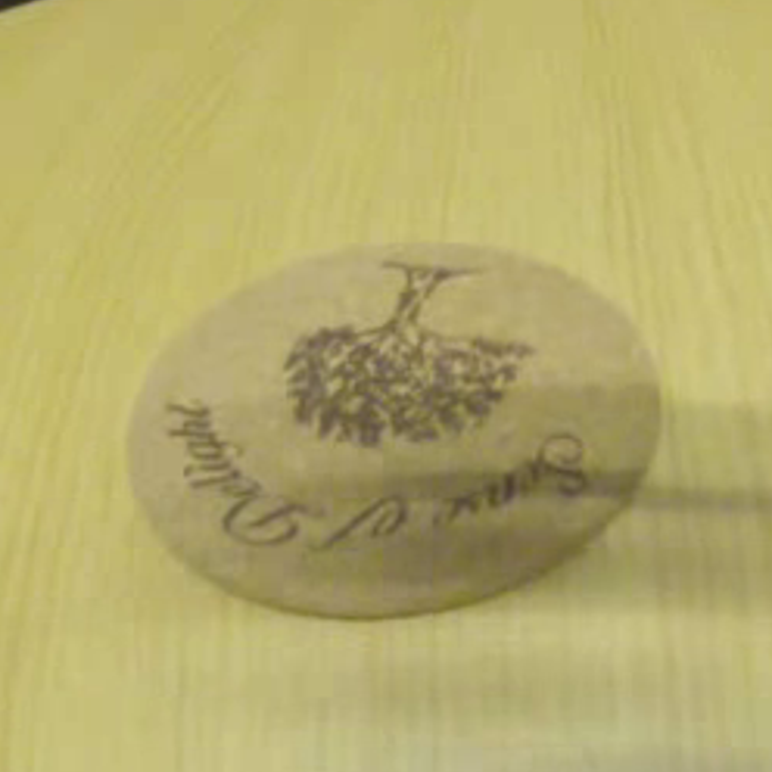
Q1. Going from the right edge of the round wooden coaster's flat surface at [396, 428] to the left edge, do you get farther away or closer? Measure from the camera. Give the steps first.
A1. Normal (right, down, forward): [-0.12, -0.66, -0.74]
Result: Farther away

